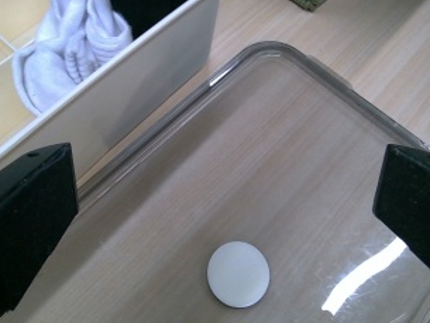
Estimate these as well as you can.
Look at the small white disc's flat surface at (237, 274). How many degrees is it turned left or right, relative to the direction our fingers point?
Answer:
0 degrees.
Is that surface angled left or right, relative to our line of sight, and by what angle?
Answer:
Right by 6 degrees.
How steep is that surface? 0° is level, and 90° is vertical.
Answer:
2 degrees.
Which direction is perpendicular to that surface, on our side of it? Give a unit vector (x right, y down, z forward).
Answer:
[0.03, -0.33, -0.94]
